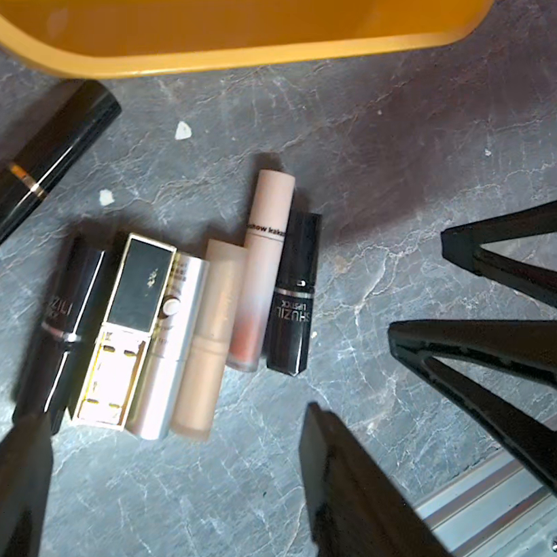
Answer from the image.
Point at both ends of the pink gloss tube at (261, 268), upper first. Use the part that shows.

(278, 170) and (242, 371)

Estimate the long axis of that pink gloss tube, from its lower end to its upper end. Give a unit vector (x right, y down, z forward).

[0.20, -0.98, -0.08]

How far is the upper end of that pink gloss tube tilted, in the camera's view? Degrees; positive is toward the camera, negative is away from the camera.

4

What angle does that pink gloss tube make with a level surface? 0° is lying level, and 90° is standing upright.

0 degrees.

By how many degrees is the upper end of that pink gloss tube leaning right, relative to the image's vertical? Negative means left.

10

